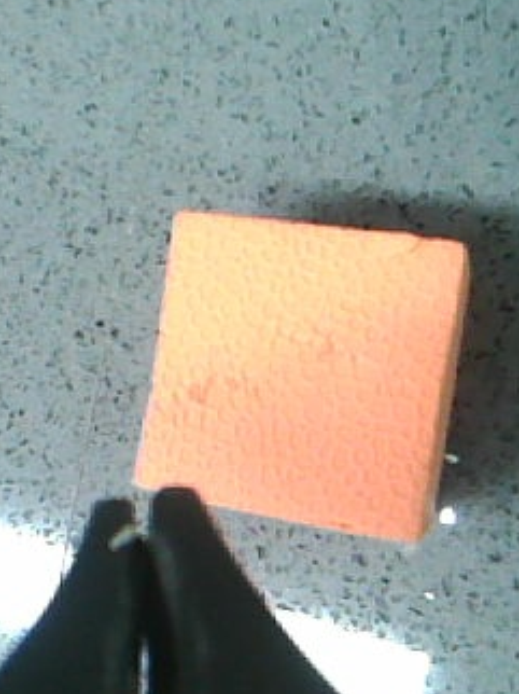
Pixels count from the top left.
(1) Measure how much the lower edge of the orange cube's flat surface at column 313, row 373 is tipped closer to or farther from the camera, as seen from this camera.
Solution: 2 degrees closer
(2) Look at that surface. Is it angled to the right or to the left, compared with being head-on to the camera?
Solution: left
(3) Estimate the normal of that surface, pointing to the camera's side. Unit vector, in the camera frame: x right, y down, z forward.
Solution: (-0.20, -0.06, -0.98)
